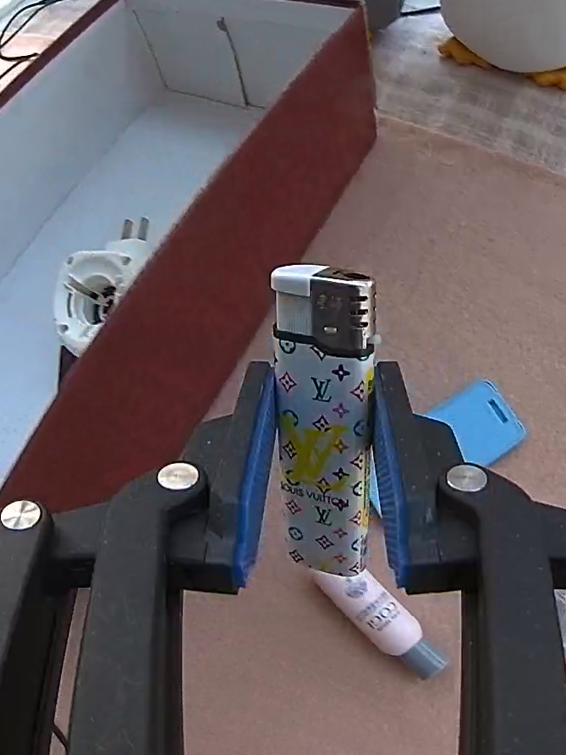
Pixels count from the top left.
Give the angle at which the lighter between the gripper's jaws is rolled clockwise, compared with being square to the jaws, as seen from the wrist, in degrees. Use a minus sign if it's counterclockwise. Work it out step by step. Ends: upper x=329, y=265; lower x=324, y=575
Axis, lower to upper (right, down, forward): (0.00, -0.94, -0.33)
Fingers: (0.07, -0.49, 0.87)
Result: 1
